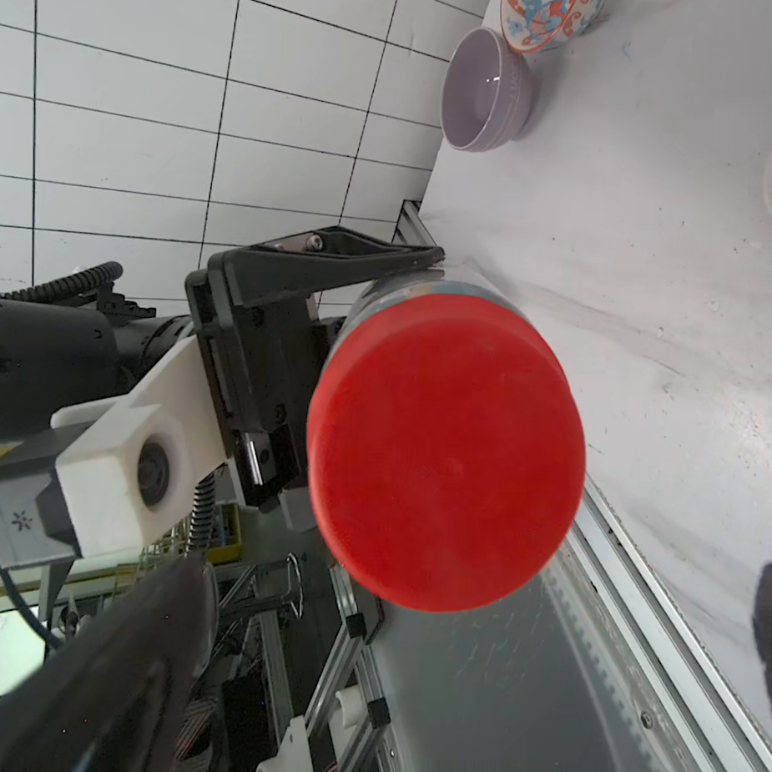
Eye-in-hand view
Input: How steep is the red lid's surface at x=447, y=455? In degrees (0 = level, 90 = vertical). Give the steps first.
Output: Normal (right, down, forward): x=-0.02, y=0.23, z=-0.97
Up: x=-0.91, y=0.02, z=-0.41
Result: 65°
